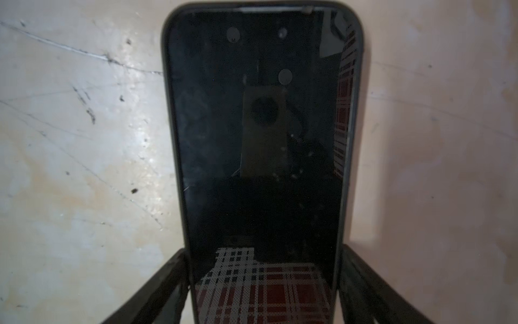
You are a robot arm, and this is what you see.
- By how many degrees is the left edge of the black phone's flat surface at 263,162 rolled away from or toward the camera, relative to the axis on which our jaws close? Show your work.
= Normal (right, down, forward): [-0.01, 0.22, -0.98]
Line between the fingertips: [1.00, 0.00, -0.01]
Result: 0 degrees.
